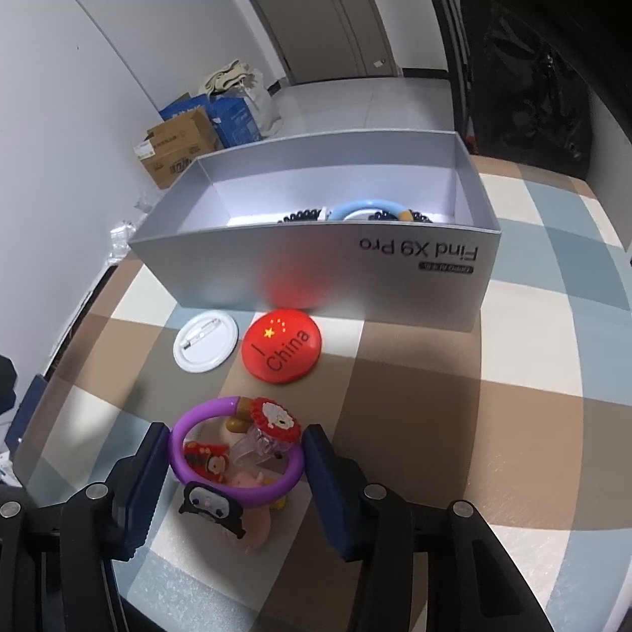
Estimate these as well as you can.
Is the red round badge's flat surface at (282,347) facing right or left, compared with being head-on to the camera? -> Left.
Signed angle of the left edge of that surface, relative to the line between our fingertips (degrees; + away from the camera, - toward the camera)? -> 22
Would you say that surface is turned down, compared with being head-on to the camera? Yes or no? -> No.
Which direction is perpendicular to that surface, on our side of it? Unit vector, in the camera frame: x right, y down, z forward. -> [-0.16, -0.52, -0.84]
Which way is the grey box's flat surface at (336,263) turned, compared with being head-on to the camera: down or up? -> Down.
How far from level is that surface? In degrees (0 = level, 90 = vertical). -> 90 deg.
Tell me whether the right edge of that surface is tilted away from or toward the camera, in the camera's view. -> Toward.
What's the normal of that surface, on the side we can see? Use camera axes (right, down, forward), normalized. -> [-0.23, 0.80, -0.55]
